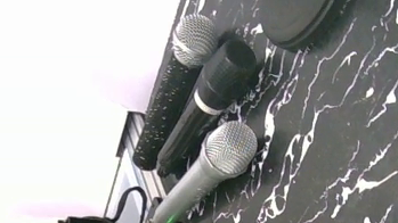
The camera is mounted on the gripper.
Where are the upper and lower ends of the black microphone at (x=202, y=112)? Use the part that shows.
(x=247, y=44) and (x=160, y=175)
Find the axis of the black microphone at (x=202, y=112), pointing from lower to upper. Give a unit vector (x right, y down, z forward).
x=0.36, y=-0.53, z=-0.77
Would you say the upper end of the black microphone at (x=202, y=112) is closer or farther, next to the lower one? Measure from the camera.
closer
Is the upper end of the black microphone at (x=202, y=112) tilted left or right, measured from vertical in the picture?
right
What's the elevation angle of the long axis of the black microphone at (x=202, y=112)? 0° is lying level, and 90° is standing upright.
5°
